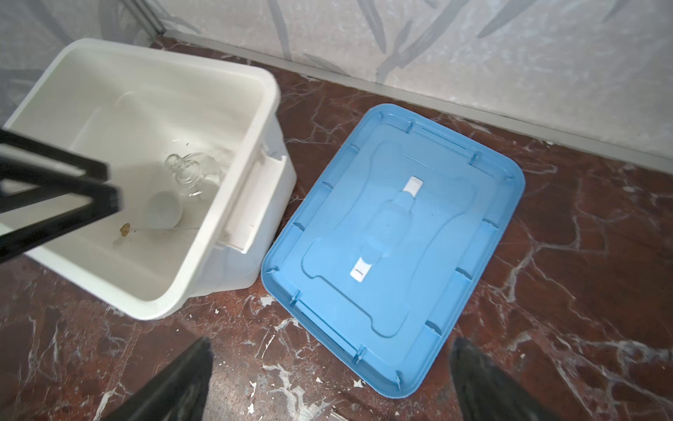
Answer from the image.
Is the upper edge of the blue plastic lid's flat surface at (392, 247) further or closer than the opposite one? Further.
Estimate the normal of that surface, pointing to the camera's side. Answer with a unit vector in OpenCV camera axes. x=-0.12, y=-0.31, z=-0.94
